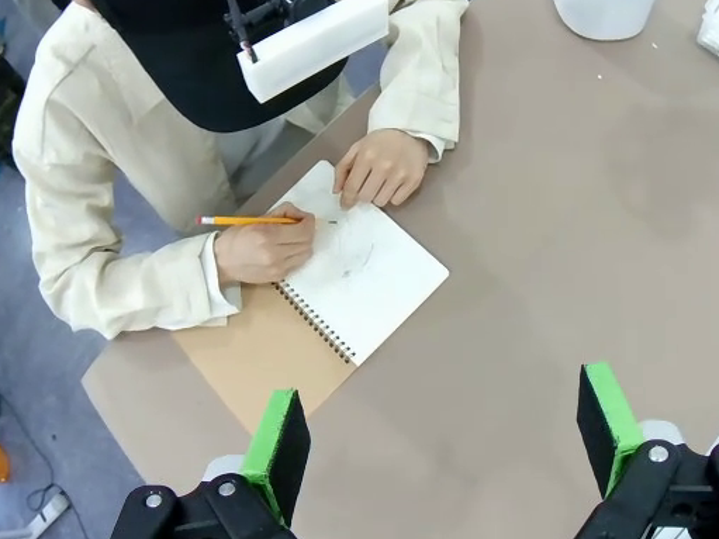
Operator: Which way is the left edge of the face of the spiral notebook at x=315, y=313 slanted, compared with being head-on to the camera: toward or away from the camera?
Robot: Away.
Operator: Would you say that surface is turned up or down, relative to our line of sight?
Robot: Up.
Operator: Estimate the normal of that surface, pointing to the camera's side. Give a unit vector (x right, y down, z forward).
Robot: x=-0.20, y=-0.24, z=-0.95
